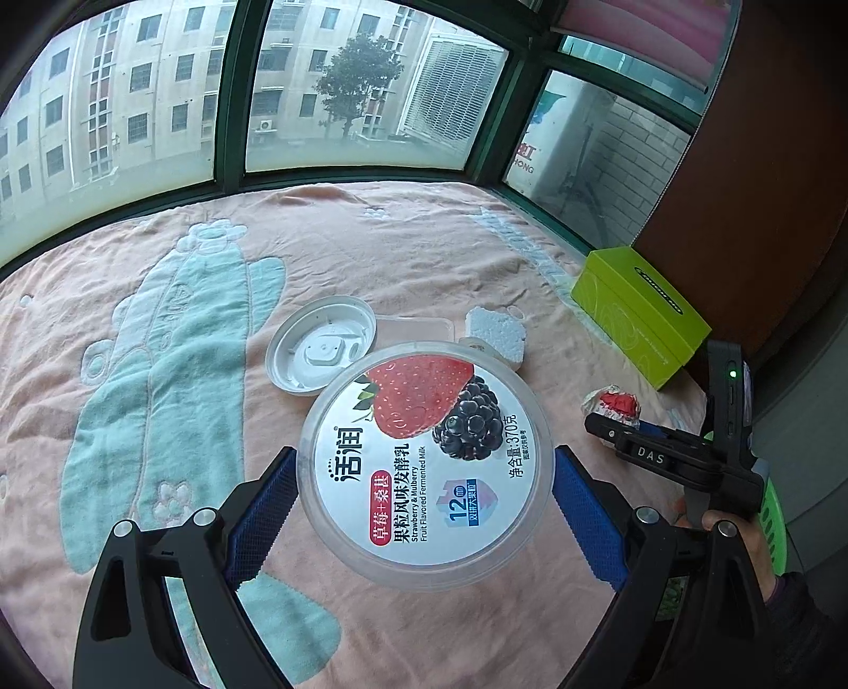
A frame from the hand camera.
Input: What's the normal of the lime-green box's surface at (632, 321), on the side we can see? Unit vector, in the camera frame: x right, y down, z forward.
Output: (-0.86, 0.28, -0.44)
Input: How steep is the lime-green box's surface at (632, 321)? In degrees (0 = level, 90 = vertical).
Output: 84 degrees
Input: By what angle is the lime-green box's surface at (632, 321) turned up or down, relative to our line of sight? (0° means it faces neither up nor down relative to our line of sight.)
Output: 14 degrees down
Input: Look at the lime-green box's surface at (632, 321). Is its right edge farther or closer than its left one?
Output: Closer
